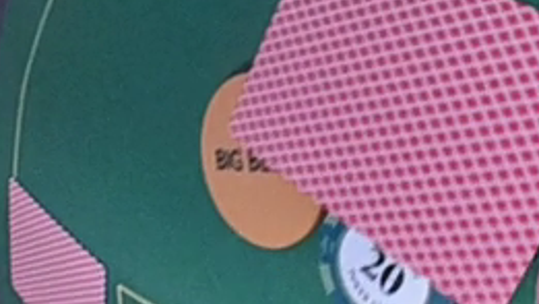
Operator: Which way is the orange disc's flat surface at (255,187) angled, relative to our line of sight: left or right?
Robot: left
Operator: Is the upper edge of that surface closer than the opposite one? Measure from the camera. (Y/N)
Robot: Y
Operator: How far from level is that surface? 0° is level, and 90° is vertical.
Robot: 1°
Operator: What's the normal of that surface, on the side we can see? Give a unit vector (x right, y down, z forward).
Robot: [-0.70, 0.16, -0.70]
